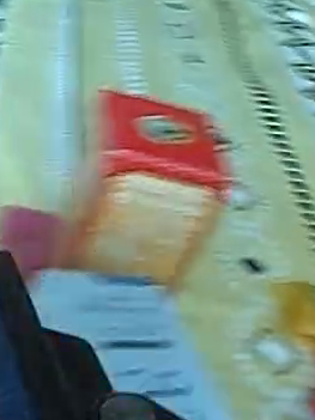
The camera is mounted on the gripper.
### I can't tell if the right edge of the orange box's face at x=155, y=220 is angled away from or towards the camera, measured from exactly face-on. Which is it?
Away.

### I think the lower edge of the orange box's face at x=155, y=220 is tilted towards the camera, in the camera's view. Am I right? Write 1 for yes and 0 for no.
0

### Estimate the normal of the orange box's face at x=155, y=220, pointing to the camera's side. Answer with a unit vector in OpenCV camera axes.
[0.16, 0.58, -0.80]

